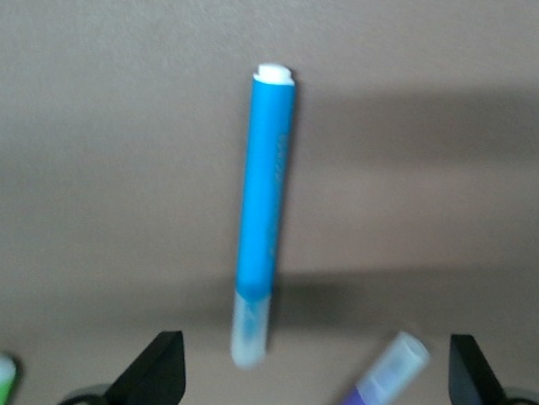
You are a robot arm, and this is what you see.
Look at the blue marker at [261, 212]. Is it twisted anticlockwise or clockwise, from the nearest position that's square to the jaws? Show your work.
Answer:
Ends: lower [248, 368]; upper [274, 64]
Axis, upper to lower (right, down, forward): (-0.08, 0.93, 0.36)
Fingers: (0.17, -0.16, 0.97)
Result: Clockwise.
